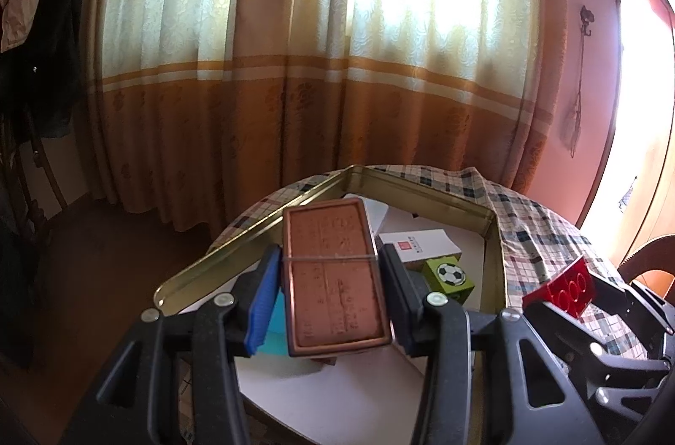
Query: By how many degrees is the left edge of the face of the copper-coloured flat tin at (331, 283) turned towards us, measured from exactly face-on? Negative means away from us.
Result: -3
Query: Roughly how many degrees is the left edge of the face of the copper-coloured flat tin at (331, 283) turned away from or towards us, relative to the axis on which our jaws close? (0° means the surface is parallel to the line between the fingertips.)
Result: Away from us by 4°.
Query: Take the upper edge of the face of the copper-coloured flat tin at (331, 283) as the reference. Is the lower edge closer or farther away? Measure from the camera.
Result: Closer.
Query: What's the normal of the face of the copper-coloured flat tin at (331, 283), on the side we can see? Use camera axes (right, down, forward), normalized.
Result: x=-0.04, y=-0.54, z=-0.84
